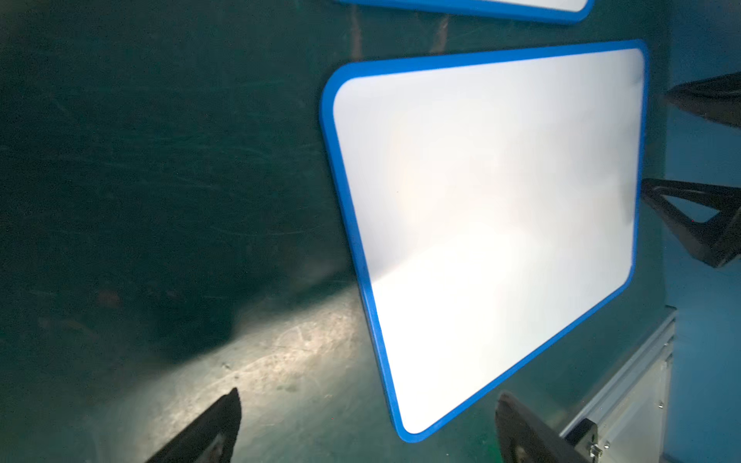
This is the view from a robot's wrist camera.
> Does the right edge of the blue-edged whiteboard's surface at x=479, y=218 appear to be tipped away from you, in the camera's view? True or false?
true
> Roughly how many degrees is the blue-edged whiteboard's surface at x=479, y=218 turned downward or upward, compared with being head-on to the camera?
9° down
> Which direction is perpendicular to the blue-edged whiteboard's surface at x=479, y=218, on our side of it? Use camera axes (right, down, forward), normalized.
x=0.43, y=0.13, z=-0.89
